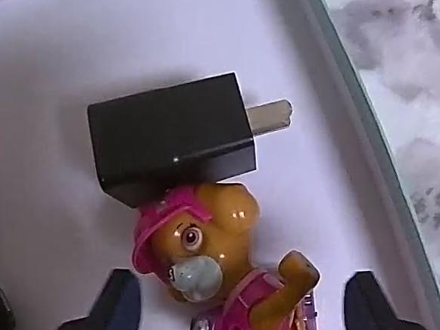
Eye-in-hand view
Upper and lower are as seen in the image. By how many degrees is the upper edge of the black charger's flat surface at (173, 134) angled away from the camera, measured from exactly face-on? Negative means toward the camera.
17
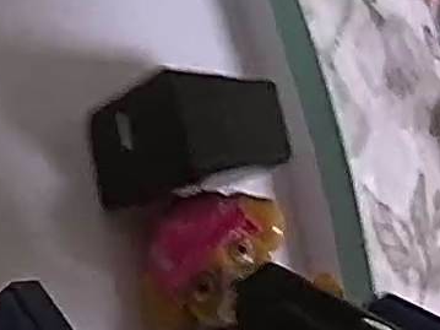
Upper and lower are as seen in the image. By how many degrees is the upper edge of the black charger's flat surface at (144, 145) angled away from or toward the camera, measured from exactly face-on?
5° toward
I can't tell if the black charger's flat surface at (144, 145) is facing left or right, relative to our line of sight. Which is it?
left
